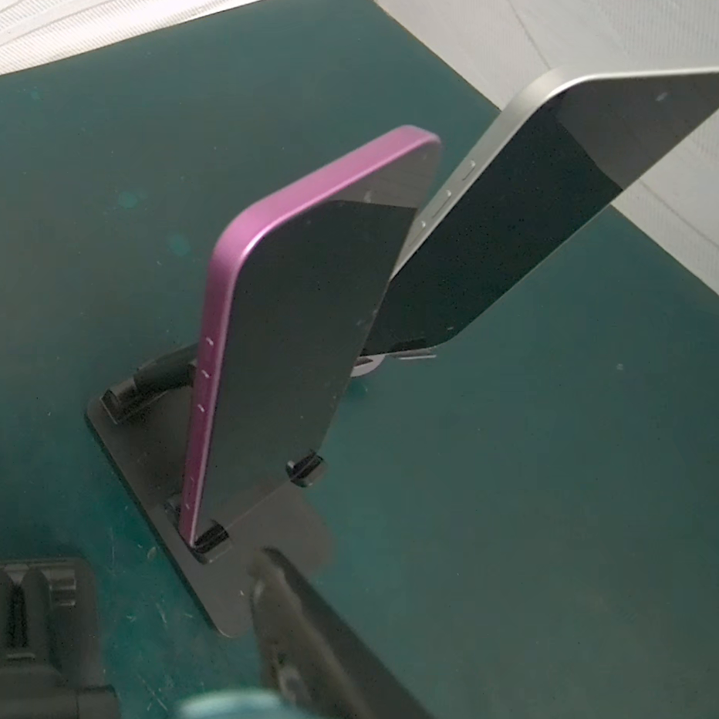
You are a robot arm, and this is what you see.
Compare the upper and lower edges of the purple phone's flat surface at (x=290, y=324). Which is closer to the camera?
The upper edge.
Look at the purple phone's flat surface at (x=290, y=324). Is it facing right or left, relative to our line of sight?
Right.
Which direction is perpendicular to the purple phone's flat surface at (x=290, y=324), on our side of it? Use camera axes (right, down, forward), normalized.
(0.75, 0.61, -0.26)
